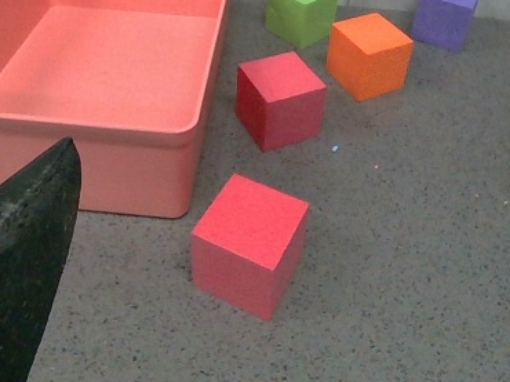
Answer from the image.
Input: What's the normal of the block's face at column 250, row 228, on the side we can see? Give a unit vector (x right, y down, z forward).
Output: x=0.05, y=-0.64, z=-0.76
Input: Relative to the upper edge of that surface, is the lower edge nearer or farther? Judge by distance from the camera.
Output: Nearer.
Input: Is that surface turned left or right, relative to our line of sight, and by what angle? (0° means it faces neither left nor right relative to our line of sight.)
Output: Right by 3°.
